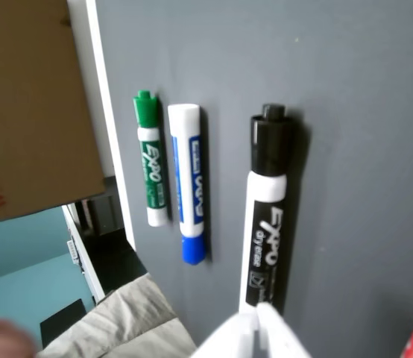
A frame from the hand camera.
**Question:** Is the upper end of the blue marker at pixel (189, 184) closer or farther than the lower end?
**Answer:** Closer

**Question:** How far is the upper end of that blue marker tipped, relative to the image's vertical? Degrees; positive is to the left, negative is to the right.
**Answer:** 3

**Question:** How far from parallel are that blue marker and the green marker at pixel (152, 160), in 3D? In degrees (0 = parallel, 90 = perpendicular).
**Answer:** 1°

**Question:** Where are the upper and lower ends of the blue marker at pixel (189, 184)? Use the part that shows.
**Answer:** (184, 104) and (193, 264)

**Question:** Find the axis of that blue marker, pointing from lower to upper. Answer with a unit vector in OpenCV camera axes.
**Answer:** x=-0.03, y=-0.92, z=-0.39

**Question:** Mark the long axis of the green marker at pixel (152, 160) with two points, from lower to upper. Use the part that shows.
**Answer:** (159, 226) and (144, 90)

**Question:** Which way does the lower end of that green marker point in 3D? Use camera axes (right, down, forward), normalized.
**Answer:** x=0.02, y=0.92, z=0.40

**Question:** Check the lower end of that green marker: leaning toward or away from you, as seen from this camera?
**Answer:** Away from me

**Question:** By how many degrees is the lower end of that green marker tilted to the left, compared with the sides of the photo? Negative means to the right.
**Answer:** -7

